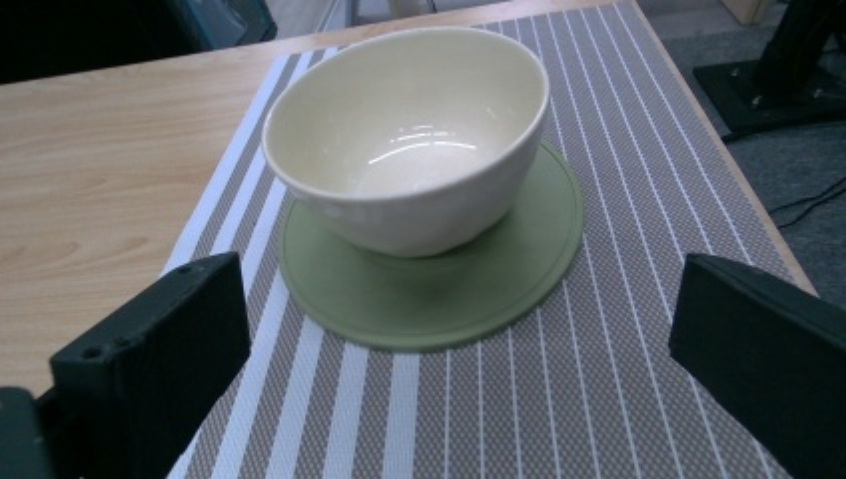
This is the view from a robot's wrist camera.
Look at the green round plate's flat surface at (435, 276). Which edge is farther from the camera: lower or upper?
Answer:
The upper edge
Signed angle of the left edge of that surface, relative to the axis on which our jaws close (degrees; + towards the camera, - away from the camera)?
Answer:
-11
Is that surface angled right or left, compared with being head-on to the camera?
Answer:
Left
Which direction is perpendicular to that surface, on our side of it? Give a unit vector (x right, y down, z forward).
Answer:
[-0.18, -0.62, -0.76]
